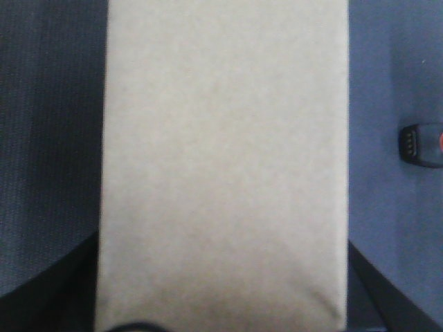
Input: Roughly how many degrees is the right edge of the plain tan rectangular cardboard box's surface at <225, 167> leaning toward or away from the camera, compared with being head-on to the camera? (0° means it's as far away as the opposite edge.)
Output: 0°
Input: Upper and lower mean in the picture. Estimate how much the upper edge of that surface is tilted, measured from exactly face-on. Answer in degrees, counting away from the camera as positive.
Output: 3
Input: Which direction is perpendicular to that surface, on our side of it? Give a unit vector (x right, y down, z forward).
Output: (-0.01, -0.05, -1.00)
